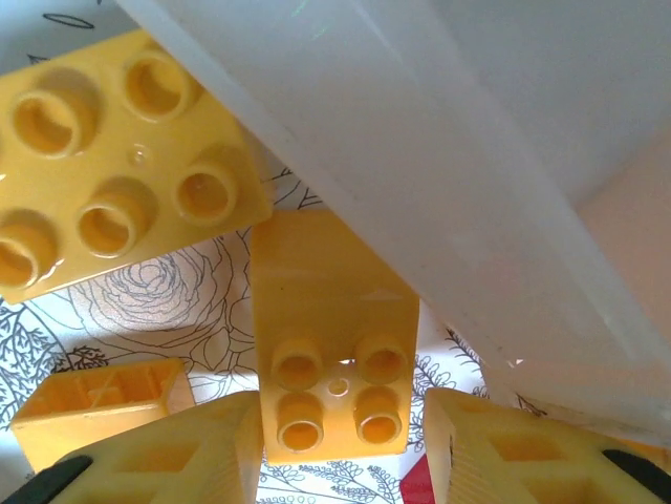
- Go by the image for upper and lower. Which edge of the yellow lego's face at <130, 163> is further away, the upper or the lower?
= Lower
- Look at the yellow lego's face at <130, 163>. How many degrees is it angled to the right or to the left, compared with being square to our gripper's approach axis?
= 5 degrees right
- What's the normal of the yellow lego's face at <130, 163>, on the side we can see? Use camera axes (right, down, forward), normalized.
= [0.09, 0.37, -0.93]
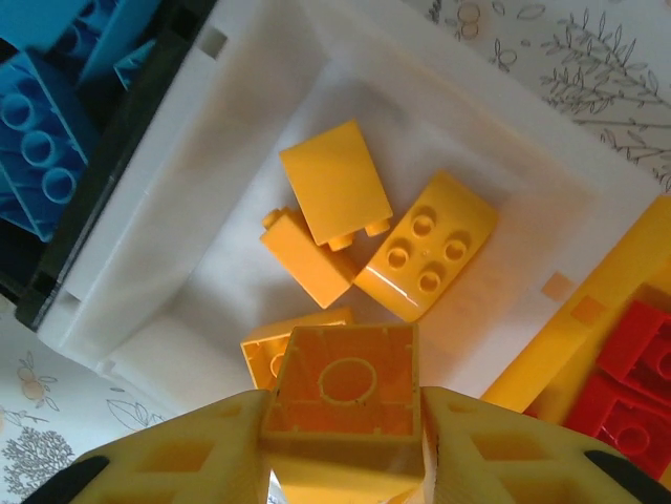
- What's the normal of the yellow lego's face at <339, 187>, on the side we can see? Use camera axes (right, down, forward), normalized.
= [-0.11, 0.16, -0.98]
